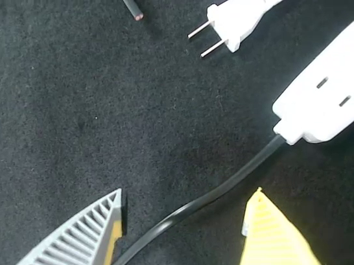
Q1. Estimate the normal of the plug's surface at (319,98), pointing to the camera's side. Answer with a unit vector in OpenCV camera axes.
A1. x=-0.27, y=-0.13, z=-0.95

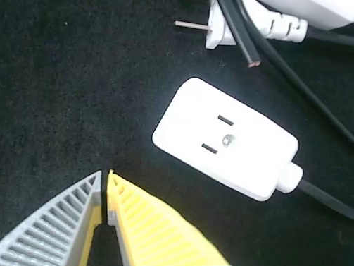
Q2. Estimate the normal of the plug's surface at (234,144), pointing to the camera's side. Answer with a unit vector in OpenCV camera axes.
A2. x=0.10, y=-0.03, z=-0.99

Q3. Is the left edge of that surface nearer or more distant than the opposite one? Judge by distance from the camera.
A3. Nearer

